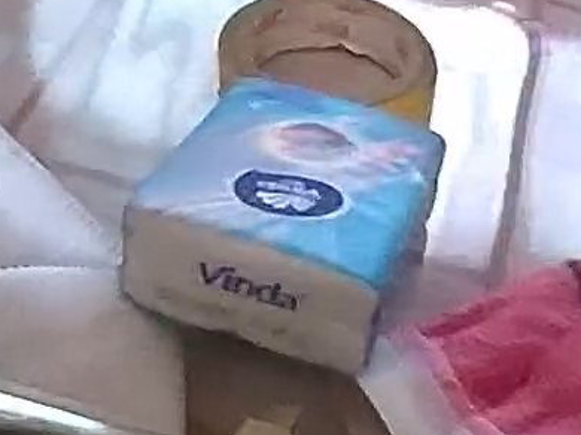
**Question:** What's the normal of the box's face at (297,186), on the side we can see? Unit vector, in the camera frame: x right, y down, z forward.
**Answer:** (0.14, -0.81, -0.57)

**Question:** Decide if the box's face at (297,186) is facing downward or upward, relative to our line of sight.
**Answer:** Up

